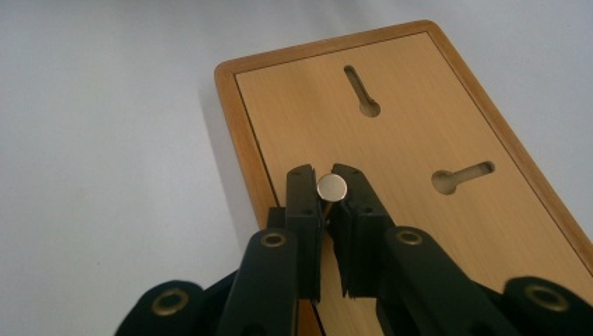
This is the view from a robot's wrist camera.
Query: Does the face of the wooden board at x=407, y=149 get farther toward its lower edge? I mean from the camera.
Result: no
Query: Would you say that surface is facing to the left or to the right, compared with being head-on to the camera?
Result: right
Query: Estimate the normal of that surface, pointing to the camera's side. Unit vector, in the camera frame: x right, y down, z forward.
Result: [0.07, -0.36, -0.93]
